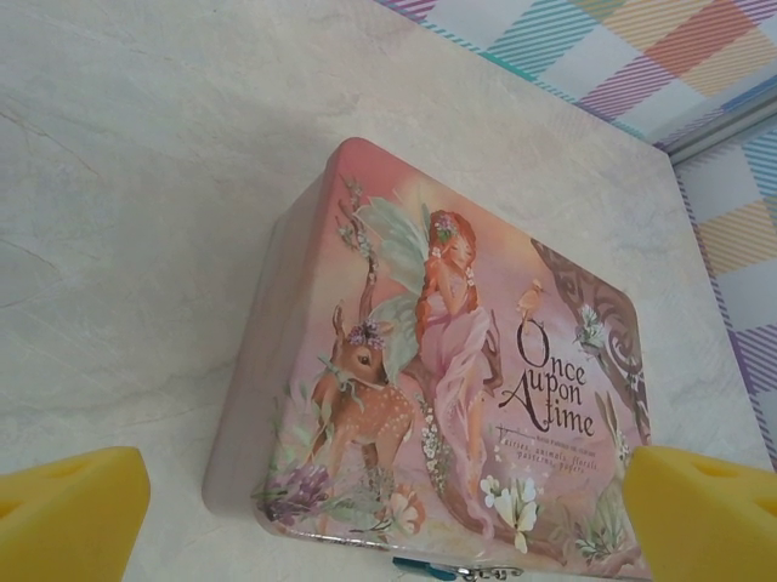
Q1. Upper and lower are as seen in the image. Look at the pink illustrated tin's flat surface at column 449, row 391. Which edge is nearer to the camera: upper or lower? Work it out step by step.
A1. Normal (right, down, forward): (0.58, -0.31, -0.76)
Result: The lower edge.

